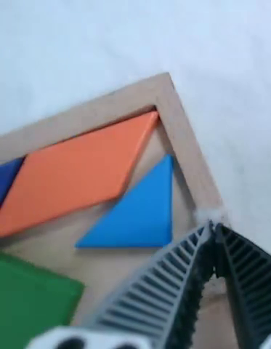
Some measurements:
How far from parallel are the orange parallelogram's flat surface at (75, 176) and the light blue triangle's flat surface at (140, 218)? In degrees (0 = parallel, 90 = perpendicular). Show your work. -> Normal (right, down, forward): x=-0.26, y=-0.09, z=-0.96
Other normal: x=-0.30, y=-0.06, z=-0.95
Result: 3 deg
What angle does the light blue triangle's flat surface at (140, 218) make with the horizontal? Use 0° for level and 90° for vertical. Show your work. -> Normal (right, down, forward): x=-0.30, y=-0.06, z=-0.95
Up: x=-0.22, y=-0.01, z=-0.97
Result: 6 deg
